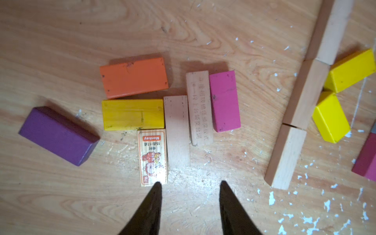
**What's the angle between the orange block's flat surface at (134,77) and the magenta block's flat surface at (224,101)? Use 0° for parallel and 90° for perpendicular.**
1 degree

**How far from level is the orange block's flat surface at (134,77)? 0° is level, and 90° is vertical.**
1 degree

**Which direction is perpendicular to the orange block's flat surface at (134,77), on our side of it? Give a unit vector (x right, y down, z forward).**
x=0.10, y=0.17, z=-0.98

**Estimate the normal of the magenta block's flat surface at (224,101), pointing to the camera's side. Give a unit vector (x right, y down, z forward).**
x=0.09, y=0.16, z=-0.98

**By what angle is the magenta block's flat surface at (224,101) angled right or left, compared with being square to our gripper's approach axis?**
right by 7 degrees

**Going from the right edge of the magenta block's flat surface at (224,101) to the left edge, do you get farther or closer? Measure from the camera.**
closer

